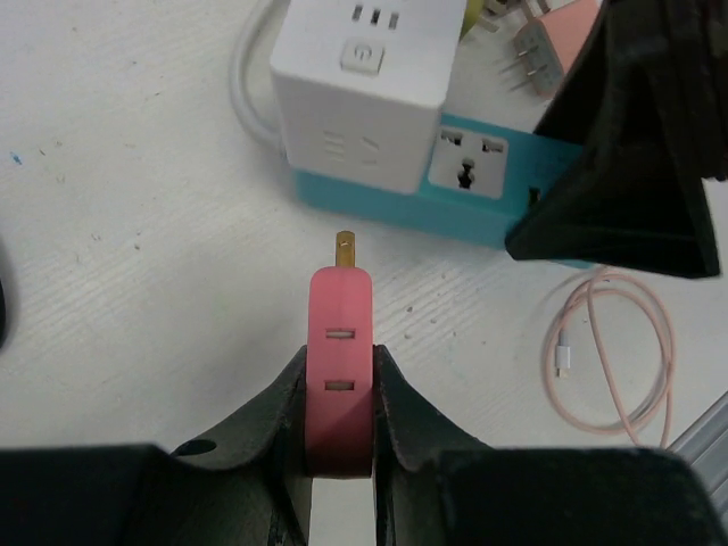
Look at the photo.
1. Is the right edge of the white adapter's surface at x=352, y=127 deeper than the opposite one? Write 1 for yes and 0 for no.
0
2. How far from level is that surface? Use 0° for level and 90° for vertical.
76 deg
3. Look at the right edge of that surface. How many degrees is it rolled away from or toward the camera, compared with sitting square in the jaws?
Toward the camera by 10 deg
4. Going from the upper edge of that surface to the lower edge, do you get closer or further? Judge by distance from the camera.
Further
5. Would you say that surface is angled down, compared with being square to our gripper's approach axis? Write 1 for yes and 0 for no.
1
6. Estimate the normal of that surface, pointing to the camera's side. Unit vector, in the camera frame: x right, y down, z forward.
x=-0.19, y=0.93, z=-0.32
